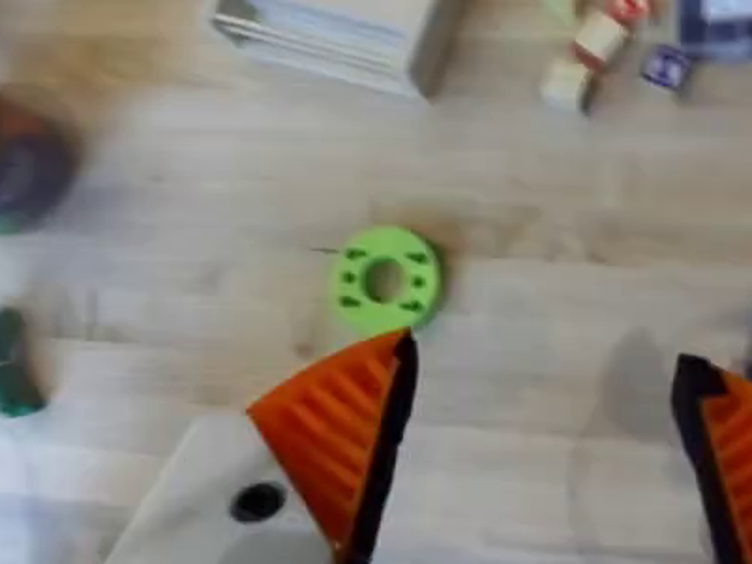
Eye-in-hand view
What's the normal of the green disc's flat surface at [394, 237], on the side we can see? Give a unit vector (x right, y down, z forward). (-0.38, -0.13, -0.92)
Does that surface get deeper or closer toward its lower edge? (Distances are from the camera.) Closer
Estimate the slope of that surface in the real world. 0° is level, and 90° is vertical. 1°
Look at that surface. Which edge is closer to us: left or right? Right
